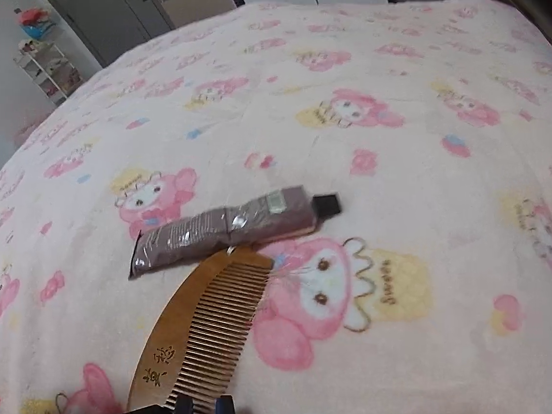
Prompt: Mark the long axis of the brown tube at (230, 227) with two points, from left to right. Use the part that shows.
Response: (122, 261) and (340, 202)

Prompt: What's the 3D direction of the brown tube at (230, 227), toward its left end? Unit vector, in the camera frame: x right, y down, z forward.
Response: (-0.96, 0.25, 0.07)

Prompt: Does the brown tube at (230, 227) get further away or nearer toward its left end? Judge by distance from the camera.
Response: Further away

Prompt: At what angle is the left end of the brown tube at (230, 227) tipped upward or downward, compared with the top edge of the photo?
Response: 15° down

